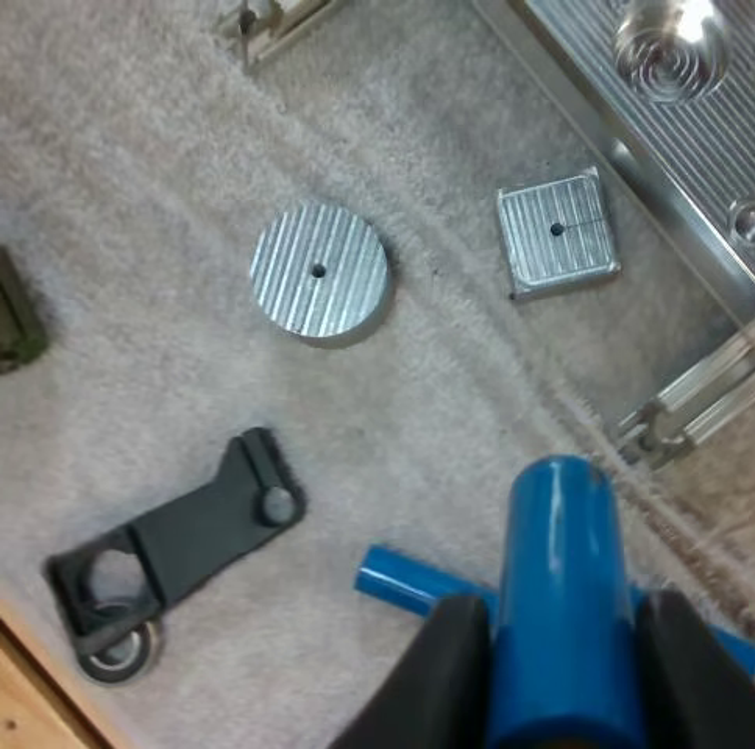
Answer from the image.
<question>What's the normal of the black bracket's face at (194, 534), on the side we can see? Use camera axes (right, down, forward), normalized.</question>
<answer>(-0.04, -0.14, -0.99)</answer>
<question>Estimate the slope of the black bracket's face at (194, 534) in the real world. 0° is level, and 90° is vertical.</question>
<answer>5°</answer>
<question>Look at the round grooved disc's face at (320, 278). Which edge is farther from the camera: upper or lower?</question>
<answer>upper</answer>
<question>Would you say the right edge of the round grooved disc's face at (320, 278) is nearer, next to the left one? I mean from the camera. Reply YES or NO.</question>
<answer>YES</answer>
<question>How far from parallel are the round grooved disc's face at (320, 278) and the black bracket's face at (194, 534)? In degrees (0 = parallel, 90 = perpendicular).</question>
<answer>5°</answer>
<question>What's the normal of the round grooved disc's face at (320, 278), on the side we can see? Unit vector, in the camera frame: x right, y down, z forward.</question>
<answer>(-0.12, -0.12, -0.99)</answer>
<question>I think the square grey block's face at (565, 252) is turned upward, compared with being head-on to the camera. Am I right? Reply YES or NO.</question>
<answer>YES</answer>
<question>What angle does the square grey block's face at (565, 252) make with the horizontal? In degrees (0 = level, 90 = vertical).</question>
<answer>1°</answer>
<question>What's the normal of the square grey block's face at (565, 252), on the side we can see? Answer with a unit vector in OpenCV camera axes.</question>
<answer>(-0.11, -0.12, -0.99)</answer>
